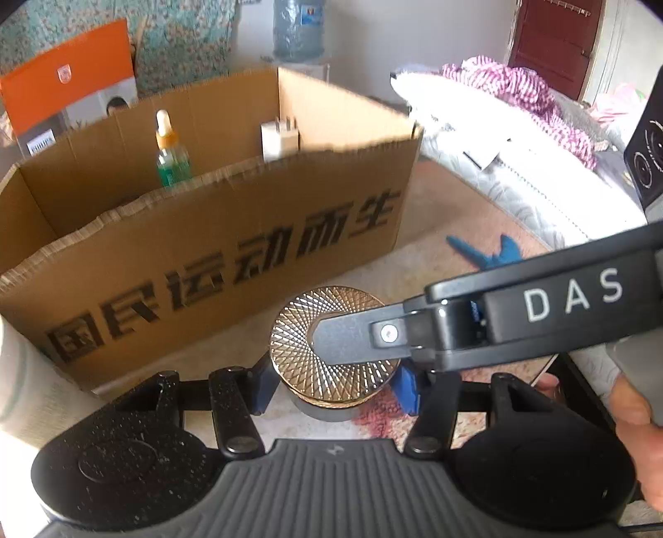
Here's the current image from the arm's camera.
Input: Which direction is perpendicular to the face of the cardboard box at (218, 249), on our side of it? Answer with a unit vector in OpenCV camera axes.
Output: [0.54, 0.67, -0.52]
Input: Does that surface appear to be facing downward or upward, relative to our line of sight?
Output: Down
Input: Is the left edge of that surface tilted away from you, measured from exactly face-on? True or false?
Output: False
